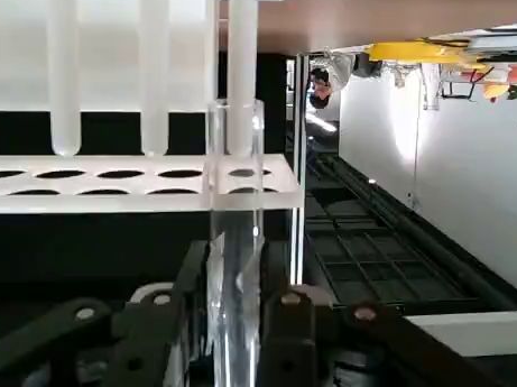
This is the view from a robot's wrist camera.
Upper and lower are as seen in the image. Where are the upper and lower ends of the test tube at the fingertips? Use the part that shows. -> [236, 100] and [231, 386]
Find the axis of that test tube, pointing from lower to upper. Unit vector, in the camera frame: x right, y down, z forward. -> [0.02, -0.98, -0.20]
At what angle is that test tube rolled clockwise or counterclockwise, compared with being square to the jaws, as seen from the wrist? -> 1° clockwise
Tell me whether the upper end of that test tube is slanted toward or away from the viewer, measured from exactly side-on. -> Toward the viewer
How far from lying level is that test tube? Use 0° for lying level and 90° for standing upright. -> 85°
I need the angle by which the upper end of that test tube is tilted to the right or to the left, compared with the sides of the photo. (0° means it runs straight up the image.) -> 1° to the right
